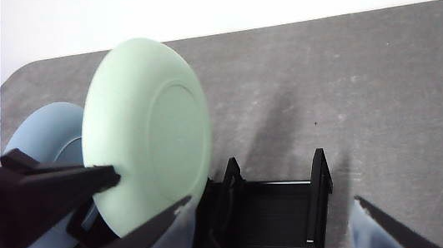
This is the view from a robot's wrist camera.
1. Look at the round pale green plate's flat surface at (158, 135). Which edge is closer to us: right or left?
left
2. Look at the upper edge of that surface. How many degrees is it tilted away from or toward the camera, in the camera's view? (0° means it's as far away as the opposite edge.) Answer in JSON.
{"direction": "toward", "degrees": 1}
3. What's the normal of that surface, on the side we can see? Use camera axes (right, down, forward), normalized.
x=0.89, y=0.00, z=-0.46
